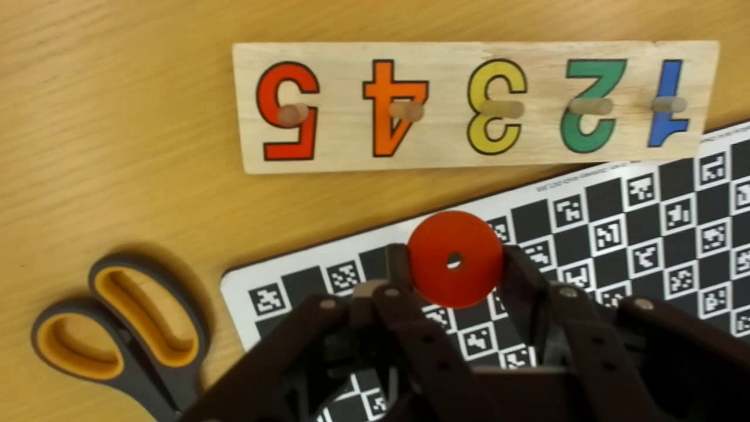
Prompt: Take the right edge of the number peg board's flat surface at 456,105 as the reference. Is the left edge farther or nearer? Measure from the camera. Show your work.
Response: Normal (right, down, forward): (0.11, 0.28, -0.95)
Result: Nearer.

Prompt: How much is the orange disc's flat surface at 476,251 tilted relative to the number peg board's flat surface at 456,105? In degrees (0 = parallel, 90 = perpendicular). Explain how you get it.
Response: Normal (right, down, forward): (0.00, 0.13, -0.99)
Other normal: (0.11, 0.28, -0.95)
Result: 10°.

